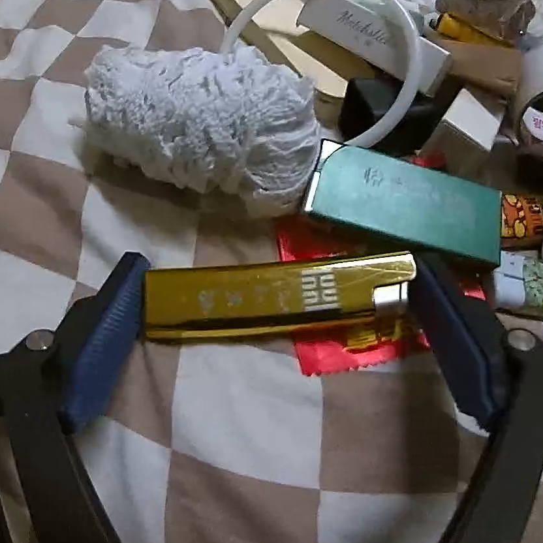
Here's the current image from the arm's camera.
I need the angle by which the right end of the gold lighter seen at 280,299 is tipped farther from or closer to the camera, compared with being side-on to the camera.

Farther by 3 degrees.

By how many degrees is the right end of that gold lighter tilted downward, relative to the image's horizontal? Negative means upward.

-5

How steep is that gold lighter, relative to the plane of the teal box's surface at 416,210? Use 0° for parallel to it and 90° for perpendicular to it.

2 degrees.

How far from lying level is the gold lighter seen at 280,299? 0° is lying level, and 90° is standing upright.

5 degrees.

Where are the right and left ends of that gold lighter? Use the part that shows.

417,281 and 142,306

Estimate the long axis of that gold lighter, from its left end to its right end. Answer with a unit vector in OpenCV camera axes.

[1.00, -0.09, 0.03]

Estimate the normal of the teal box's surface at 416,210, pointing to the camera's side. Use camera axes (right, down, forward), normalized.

[0.04, -0.20, -0.98]

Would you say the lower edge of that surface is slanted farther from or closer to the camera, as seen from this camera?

Closer.

